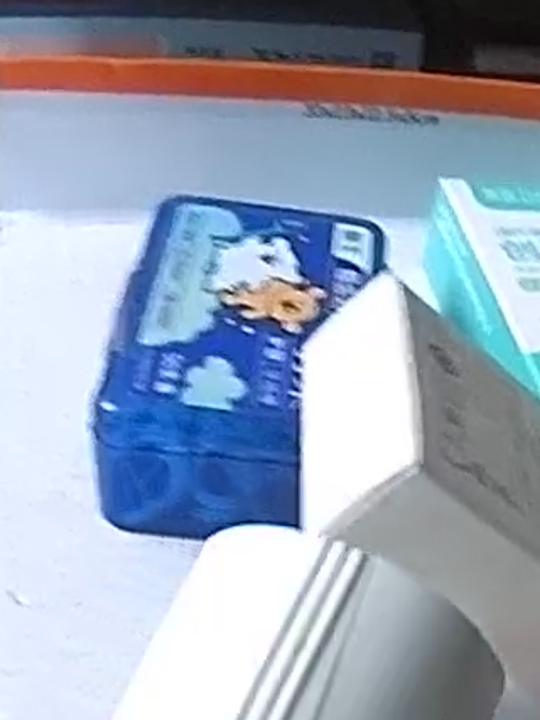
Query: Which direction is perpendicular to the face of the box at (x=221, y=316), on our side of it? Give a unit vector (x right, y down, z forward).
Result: (0.09, -0.79, -0.61)
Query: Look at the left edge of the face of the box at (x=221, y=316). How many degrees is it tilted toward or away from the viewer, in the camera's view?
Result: toward by 6 degrees
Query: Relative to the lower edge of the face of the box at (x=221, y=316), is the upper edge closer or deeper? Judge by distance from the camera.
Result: deeper
